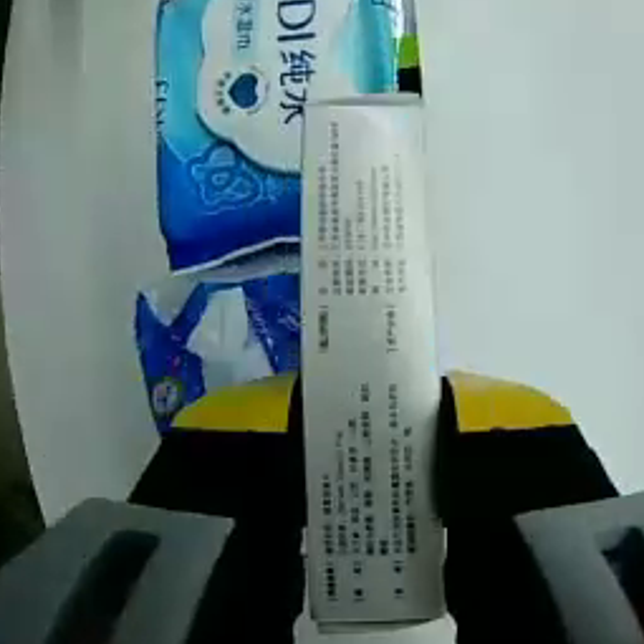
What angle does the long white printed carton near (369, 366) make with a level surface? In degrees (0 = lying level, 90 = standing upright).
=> 8 degrees.
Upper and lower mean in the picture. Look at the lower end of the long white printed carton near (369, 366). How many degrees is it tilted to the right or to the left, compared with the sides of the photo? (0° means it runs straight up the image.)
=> 2 degrees to the right.
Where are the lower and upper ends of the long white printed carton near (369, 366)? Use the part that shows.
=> (380, 629) and (360, 96)
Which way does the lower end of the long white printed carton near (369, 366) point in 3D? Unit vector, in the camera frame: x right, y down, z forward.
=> [0.01, 0.99, -0.11]
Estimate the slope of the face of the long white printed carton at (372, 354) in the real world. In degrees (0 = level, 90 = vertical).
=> 9 degrees.
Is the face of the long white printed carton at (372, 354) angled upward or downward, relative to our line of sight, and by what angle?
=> 3 degrees upward.
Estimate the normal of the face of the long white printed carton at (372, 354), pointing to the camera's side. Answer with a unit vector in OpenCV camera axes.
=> [-0.10, -0.11, -0.99]
